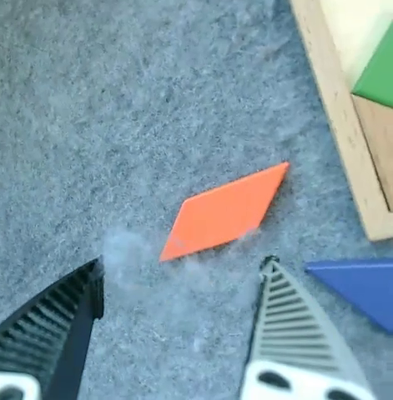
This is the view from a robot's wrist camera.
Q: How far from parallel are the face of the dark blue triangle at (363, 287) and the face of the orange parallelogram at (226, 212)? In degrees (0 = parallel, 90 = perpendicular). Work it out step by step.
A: Normal (right, down, forward): (-0.26, 0.11, -0.96)
Other normal: (-0.25, 0.16, -0.96)
Result: 3°
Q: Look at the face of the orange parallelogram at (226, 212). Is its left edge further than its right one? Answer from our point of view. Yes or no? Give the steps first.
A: Normal (right, down, forward): (-0.25, 0.16, -0.96)
Result: yes
